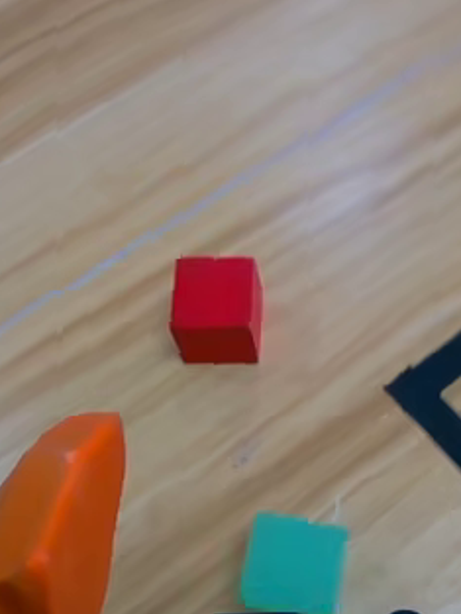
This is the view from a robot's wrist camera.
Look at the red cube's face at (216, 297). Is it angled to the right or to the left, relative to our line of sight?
left
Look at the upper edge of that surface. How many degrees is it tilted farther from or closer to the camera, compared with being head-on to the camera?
farther by 31 deg
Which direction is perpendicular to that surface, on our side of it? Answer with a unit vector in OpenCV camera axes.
[-0.15, -0.49, -0.86]
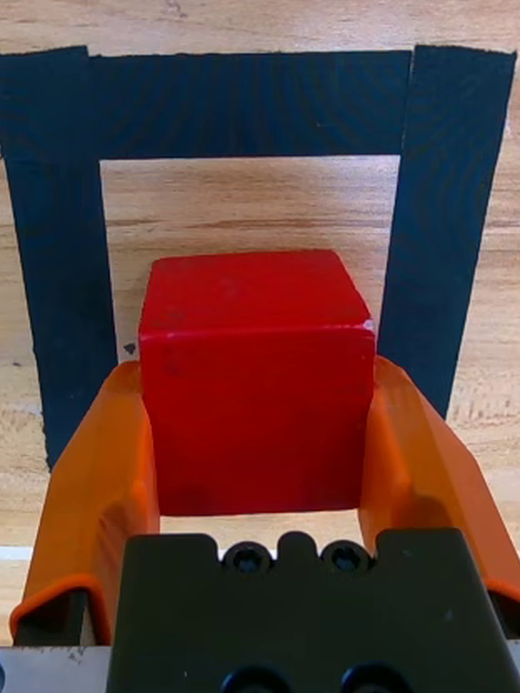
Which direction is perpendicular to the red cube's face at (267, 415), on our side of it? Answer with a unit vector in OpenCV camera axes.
[0.04, 0.46, -0.89]
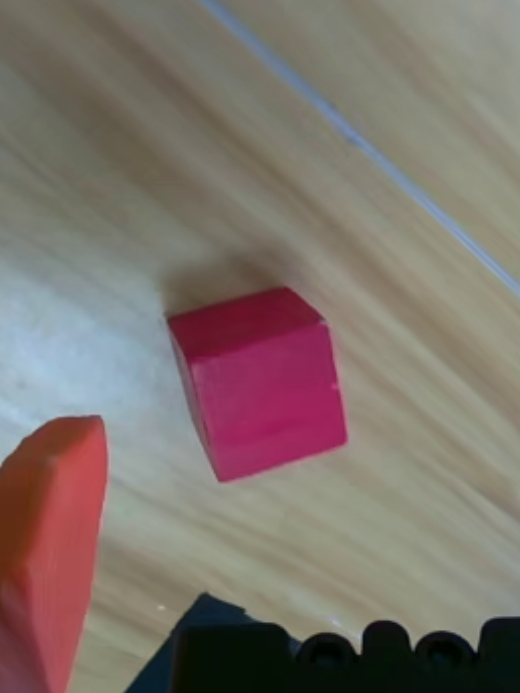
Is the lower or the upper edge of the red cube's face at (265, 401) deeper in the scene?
lower
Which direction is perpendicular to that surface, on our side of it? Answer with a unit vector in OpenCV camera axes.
[0.26, 0.30, -0.92]
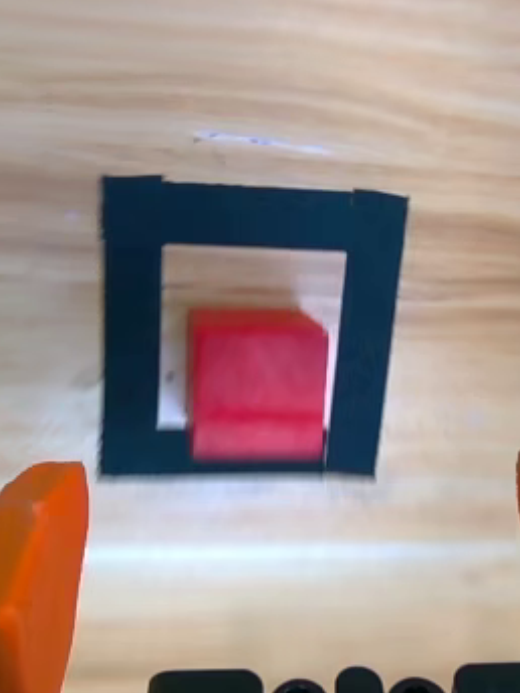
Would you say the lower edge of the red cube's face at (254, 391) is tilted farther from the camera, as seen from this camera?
yes
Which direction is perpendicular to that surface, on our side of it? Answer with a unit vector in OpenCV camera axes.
[0.16, 0.20, -0.97]
